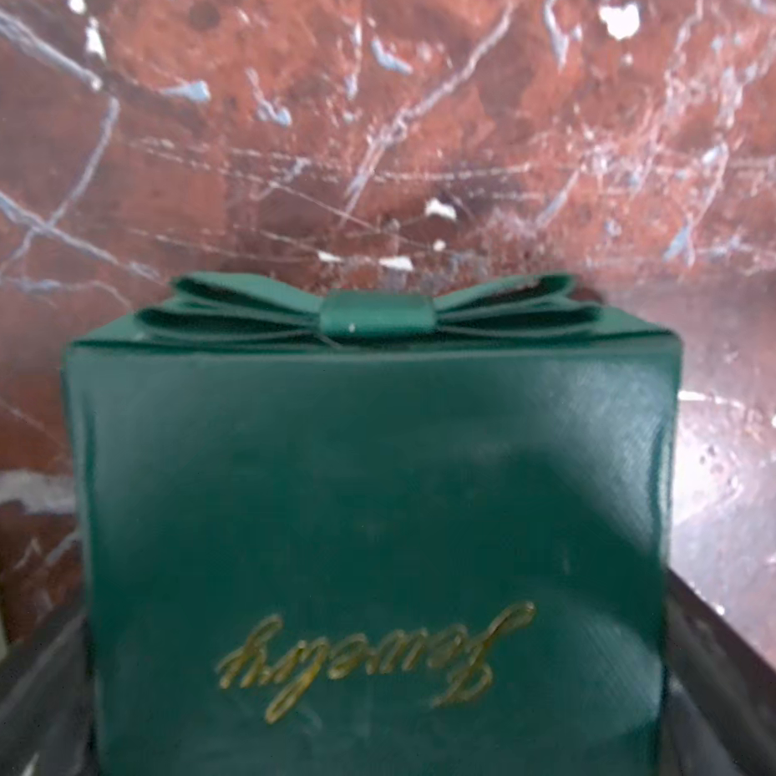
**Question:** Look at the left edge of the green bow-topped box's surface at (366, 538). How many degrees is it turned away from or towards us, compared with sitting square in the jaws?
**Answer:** 3 deg towards us

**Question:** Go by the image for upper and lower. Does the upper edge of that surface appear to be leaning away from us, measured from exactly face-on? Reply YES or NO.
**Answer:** NO

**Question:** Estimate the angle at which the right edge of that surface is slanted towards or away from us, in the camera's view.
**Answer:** 1 deg away from us

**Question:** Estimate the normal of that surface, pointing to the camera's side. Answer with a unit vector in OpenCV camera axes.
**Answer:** [0.05, 0.30, -0.95]

